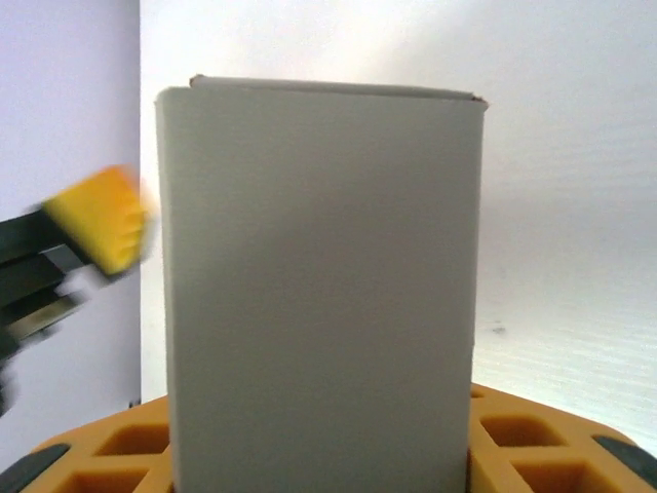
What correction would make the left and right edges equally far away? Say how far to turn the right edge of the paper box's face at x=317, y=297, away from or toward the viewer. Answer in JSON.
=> {"turn": "toward", "degrees": 6}
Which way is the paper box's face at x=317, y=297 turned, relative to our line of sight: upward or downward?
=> down
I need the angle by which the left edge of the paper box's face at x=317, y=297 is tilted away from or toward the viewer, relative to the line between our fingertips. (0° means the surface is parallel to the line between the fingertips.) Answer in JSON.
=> {"direction": "toward", "degrees": 8}
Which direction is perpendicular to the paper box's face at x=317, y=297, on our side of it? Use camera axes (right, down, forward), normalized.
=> [0.13, 0.09, -0.99]
